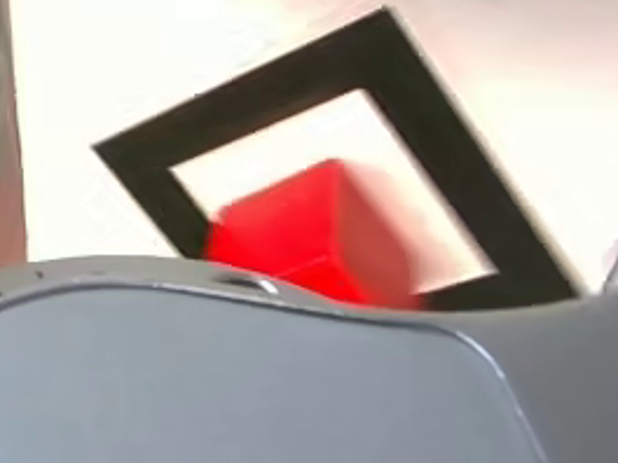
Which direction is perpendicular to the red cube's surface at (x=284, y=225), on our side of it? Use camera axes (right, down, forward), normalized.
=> [-0.54, -0.65, -0.53]
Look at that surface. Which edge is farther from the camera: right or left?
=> left
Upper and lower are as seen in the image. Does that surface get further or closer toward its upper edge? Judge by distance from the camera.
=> further
